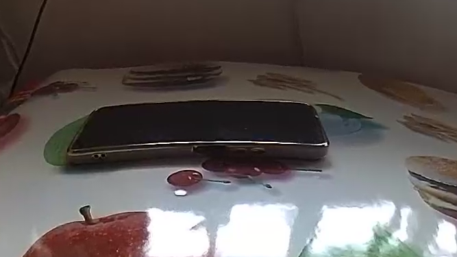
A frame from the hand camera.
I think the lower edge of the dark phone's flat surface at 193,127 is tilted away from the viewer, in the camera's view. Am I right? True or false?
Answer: False.
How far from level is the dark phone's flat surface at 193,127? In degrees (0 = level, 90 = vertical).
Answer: 2 degrees.
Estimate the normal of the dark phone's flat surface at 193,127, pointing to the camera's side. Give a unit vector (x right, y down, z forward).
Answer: x=0.00, y=-0.89, z=-0.45
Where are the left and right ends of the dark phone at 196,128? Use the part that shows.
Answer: 65,138 and 328,132
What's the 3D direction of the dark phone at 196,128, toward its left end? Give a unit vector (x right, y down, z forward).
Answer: x=-1.00, y=-0.01, z=0.01
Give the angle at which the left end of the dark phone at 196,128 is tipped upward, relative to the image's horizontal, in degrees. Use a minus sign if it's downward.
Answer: -1
